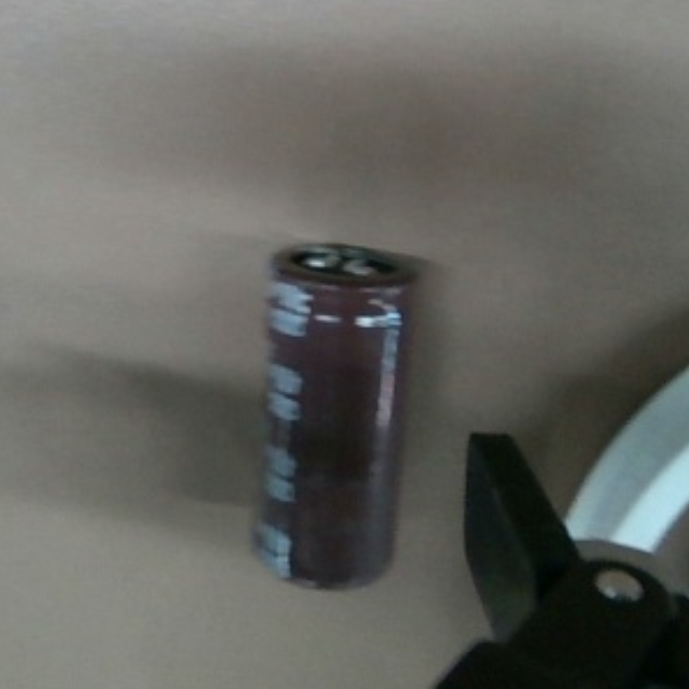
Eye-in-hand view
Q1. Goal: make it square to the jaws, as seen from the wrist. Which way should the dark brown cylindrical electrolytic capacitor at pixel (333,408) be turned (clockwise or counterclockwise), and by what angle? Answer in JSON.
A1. {"turn": "counterclockwise", "degrees": 3}

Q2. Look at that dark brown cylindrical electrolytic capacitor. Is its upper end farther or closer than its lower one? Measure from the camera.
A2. closer

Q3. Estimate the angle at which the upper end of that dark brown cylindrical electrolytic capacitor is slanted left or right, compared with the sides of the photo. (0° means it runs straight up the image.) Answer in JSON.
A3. {"direction": "right", "degrees": 3}

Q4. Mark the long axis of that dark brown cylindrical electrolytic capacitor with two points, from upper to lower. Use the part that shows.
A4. (341,245) and (323,587)

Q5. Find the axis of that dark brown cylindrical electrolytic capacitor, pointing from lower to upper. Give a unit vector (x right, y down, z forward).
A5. (0.06, -0.95, -0.31)

